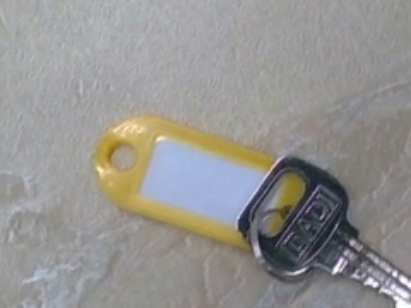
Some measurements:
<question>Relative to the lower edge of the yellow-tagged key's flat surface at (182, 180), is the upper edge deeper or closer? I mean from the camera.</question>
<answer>Deeper</answer>
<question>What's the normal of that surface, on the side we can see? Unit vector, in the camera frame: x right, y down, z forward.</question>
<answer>(-0.06, -0.19, -0.98)</answer>
